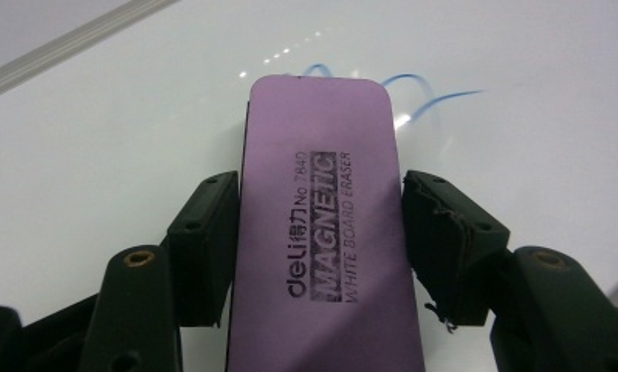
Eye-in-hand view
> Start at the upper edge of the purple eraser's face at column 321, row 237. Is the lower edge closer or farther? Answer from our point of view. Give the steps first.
Normal (right, down, forward): (0.09, -0.41, -0.91)
Result: Closer.
